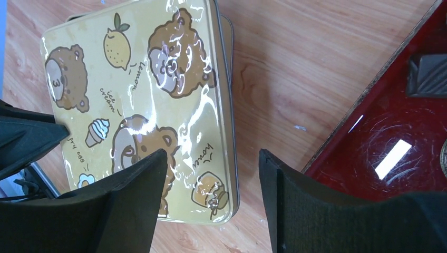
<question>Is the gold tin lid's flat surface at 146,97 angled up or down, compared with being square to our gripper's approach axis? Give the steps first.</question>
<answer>Normal (right, down, forward): (-0.39, 0.17, -0.91)
Fingers: (0.00, -0.77, 0.64)
Result: up</answer>
